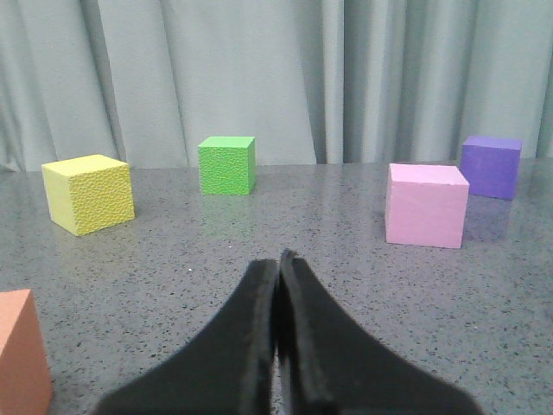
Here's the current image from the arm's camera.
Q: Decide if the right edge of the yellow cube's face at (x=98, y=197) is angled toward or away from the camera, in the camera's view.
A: away from the camera
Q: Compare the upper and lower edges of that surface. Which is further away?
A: the lower edge
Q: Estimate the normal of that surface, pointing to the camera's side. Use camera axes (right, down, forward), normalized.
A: [0.72, 0.24, -0.65]
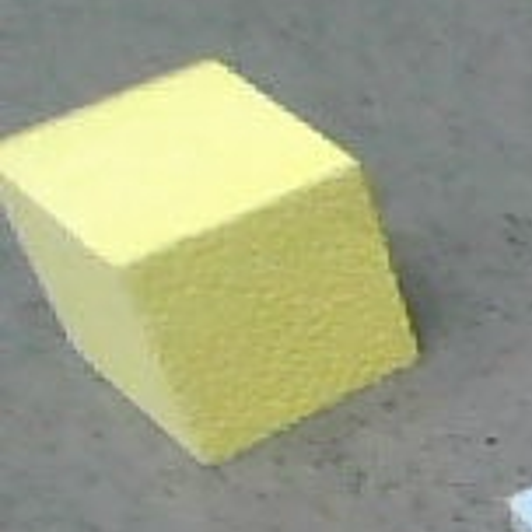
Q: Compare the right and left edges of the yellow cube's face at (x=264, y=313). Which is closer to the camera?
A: the left edge
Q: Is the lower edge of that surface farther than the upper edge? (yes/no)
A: yes
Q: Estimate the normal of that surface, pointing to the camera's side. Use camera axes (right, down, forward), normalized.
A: [0.47, 0.42, -0.77]
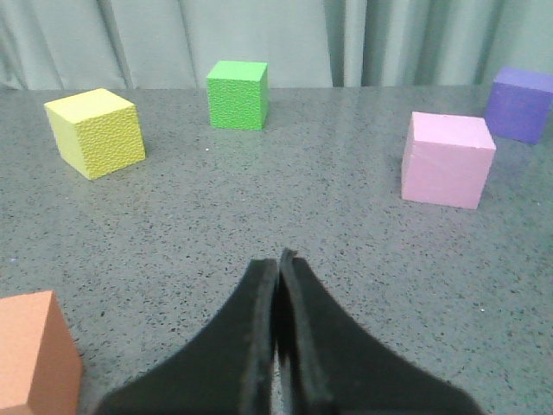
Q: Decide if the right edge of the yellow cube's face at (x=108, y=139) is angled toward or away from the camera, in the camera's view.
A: away from the camera
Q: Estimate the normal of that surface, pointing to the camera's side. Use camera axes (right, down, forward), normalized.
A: [0.70, 0.43, -0.57]
